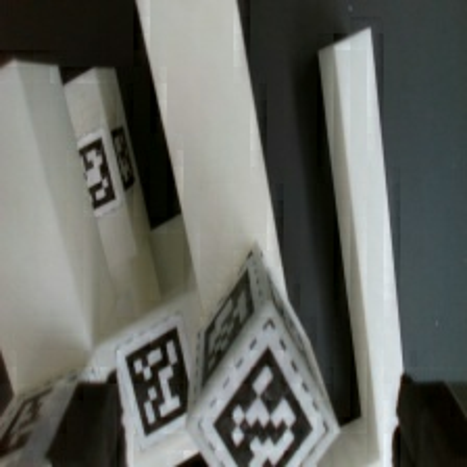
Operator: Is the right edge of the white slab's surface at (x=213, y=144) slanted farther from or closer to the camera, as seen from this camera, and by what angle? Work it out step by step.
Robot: Normal (right, down, forward): x=0.05, y=0.24, z=-0.97
Result: 0 degrees
